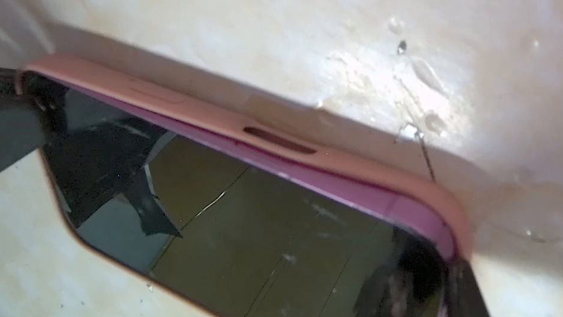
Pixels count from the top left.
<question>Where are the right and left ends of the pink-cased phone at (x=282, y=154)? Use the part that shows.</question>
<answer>(x=477, y=229) and (x=29, y=57)</answer>
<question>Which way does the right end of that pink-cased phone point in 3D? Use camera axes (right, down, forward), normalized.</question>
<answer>(0.82, 0.33, -0.46)</answer>
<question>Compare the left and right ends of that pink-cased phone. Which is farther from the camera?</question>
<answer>the left end</answer>
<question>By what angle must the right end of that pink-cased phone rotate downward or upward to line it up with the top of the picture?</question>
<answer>turn it upward by 21 degrees</answer>
